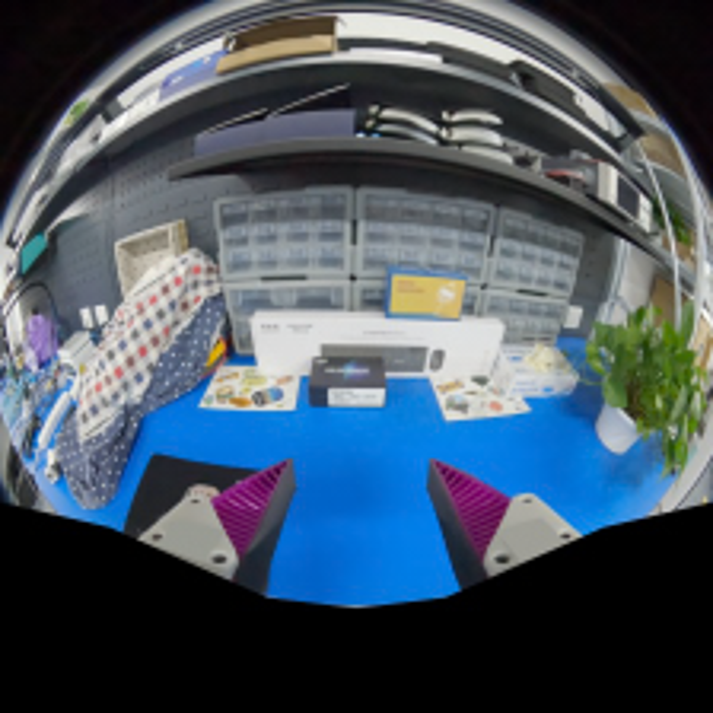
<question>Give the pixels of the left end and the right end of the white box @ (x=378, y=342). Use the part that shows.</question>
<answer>(x=252, y=335) and (x=503, y=351)</answer>
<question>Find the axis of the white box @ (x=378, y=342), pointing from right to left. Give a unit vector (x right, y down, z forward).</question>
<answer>x=-1.00, y=-0.06, z=-0.04</answer>
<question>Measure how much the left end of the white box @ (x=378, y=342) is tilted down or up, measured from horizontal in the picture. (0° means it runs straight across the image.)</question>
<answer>4 degrees up</answer>
